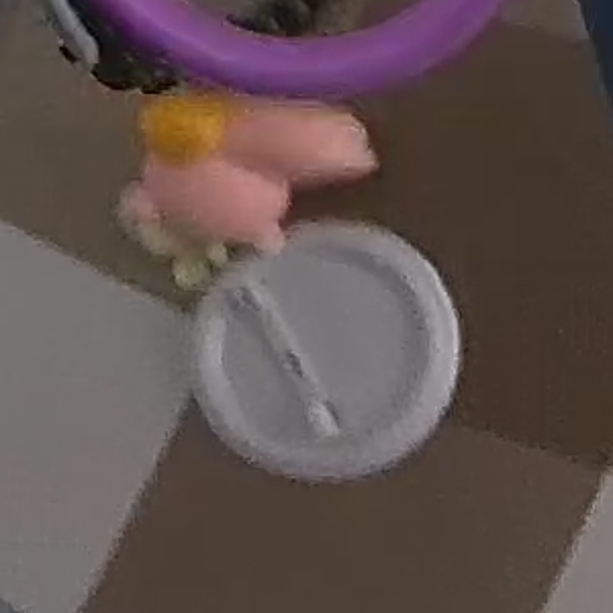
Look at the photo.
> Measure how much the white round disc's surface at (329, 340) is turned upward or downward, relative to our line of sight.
Upward by 4°.
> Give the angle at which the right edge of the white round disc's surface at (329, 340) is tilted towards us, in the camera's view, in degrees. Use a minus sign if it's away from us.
22
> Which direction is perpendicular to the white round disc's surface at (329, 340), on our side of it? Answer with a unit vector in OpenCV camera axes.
x=-0.38, y=-0.09, z=-0.92
